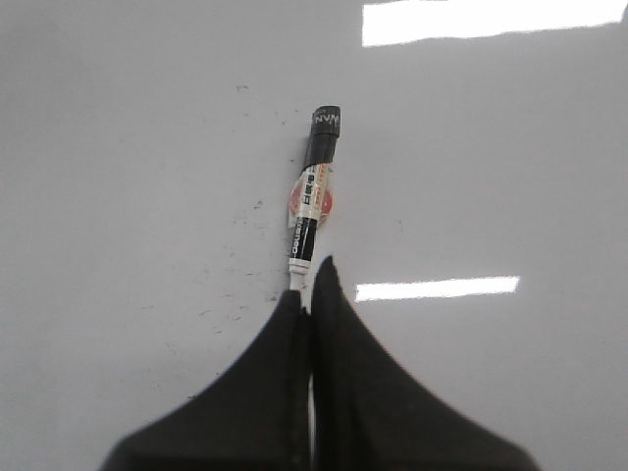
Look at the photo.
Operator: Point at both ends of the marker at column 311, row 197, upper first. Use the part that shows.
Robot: column 329, row 104 and column 294, row 289
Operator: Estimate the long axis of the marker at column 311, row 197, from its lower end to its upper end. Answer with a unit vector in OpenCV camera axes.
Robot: (0.18, -0.98, 0.08)
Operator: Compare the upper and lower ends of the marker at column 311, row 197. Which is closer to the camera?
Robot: lower
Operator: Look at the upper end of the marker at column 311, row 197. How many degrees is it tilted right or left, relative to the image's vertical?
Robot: right by 11 degrees
